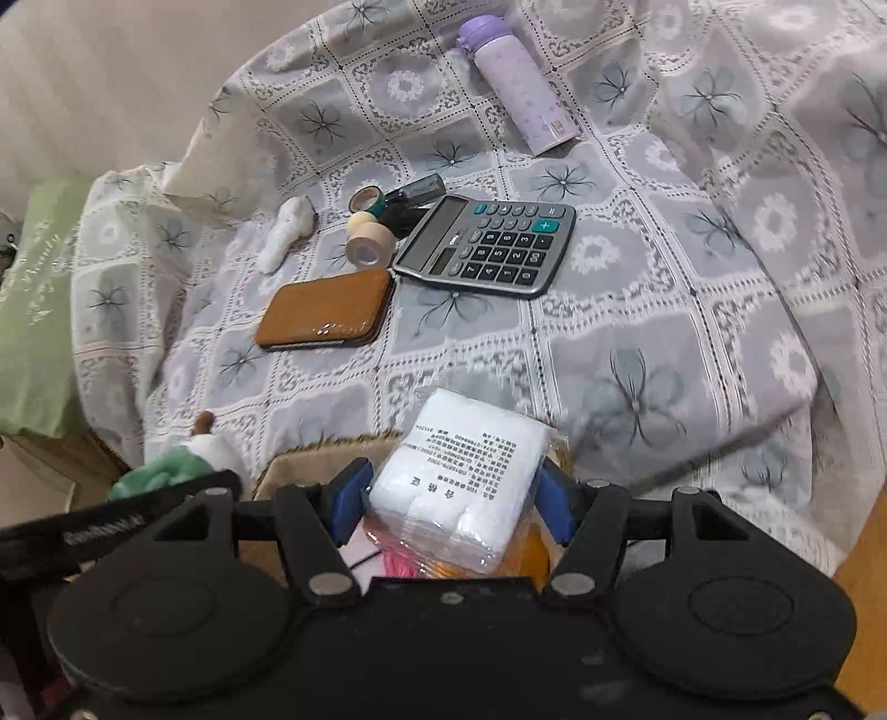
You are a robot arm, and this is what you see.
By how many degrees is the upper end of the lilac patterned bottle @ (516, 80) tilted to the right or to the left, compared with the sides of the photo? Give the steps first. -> Ends: upper (472, 18); lower (556, 145)
Result: 34 deg left
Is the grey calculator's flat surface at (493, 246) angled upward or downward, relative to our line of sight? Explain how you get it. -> Normal (right, down, forward): x=-0.34, y=-0.54, z=-0.77
Result: up
